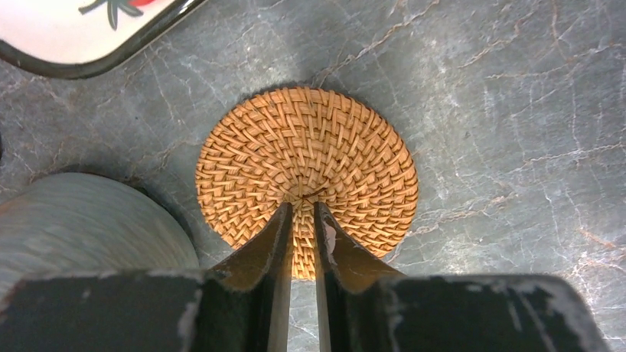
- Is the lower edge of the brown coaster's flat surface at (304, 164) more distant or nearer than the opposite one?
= more distant
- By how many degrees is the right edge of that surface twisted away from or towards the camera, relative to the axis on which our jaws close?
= 5 degrees towards
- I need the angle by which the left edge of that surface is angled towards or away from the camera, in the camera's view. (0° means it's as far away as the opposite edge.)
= 6 degrees away
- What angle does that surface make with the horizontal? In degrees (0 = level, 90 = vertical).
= 1 degree
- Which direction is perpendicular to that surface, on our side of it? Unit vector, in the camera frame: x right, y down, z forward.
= (-0.07, 0.47, -0.88)
